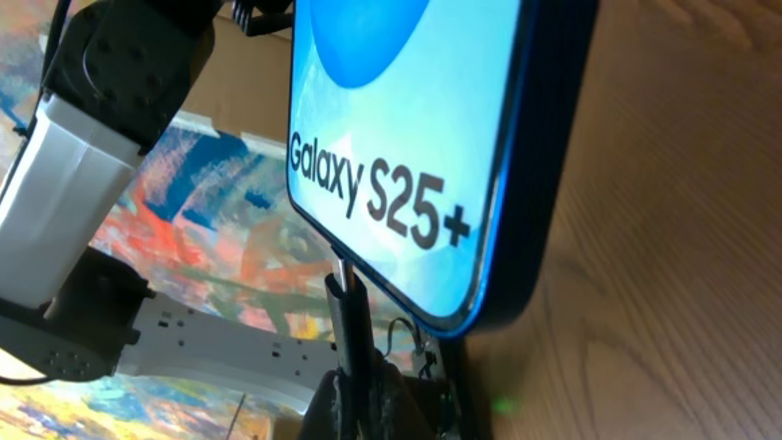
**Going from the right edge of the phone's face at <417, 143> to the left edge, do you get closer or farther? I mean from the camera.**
farther

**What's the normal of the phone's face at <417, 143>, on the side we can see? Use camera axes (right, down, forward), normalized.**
x=-0.86, y=-0.01, z=-0.51

